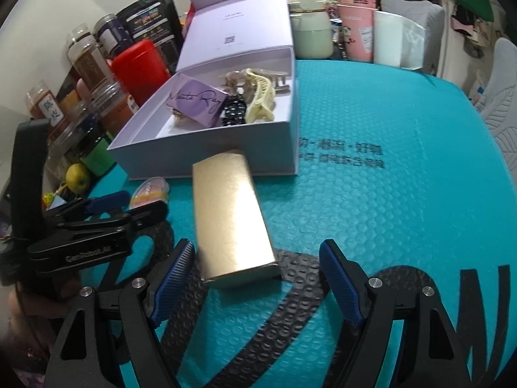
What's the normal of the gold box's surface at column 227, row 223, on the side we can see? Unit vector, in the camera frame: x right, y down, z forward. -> (-0.16, -0.52, -0.84)
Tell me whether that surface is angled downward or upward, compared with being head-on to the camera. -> upward
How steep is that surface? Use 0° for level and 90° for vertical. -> 4°
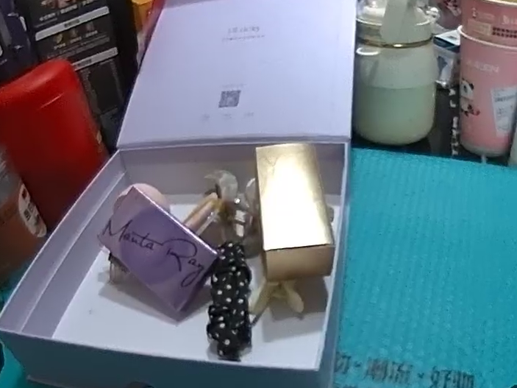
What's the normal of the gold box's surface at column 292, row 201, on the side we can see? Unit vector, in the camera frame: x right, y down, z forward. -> (-0.09, -0.69, -0.71)
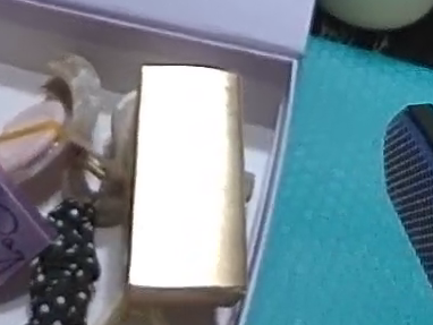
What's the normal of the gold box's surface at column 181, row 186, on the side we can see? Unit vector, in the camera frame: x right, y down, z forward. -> (0.12, -0.42, -0.90)
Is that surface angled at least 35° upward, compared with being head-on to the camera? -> no
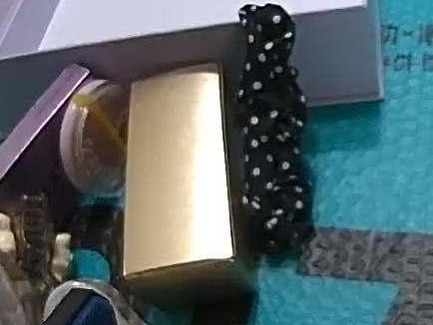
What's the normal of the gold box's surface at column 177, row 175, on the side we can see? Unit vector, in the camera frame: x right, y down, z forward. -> (-0.29, -0.55, -0.79)
